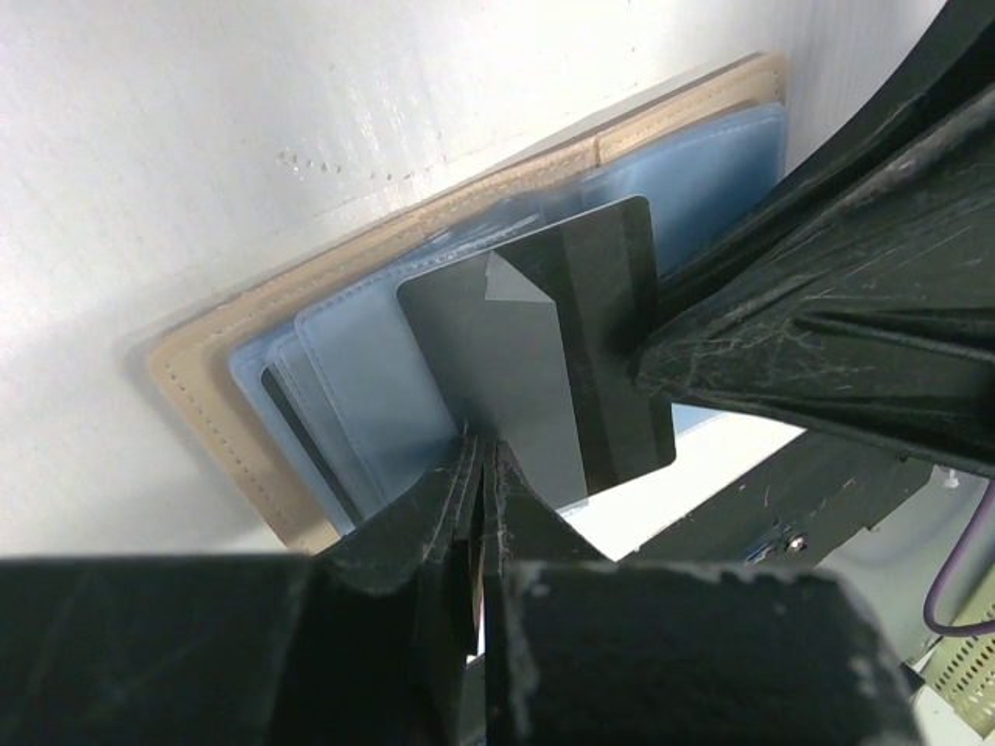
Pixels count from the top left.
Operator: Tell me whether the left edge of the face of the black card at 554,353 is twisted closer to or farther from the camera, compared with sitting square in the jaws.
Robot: Closer.
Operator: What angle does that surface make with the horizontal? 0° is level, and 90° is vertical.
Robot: 14°.
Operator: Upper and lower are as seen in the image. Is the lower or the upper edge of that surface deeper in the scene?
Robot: Lower.
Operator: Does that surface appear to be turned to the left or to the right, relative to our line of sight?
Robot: Right.
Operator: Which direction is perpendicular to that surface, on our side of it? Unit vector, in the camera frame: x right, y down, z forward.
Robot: [0.26, 0.54, -0.80]
